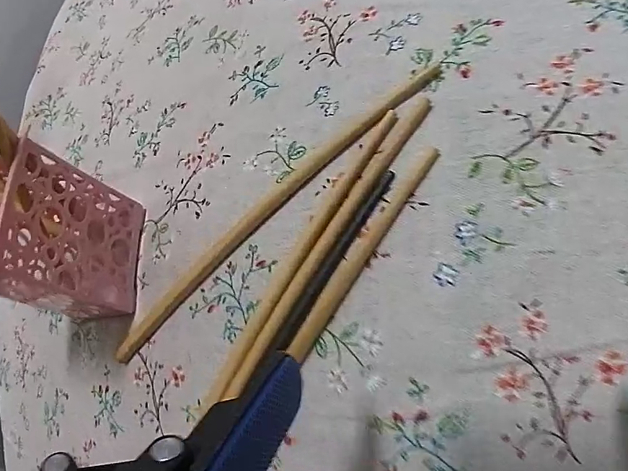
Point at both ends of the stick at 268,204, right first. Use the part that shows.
439,66 and 118,361
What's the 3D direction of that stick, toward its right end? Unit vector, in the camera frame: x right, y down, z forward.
x=0.74, y=-0.63, z=-0.23
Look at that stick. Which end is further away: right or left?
left
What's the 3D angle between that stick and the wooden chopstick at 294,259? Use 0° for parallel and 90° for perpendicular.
19 deg
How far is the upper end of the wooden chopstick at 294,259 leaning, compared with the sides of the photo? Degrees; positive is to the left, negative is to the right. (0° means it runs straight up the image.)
-33
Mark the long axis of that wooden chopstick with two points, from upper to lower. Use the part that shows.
396,113 and 206,411
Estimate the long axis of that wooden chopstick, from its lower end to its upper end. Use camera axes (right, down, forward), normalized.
x=0.56, y=-0.83, z=-0.03
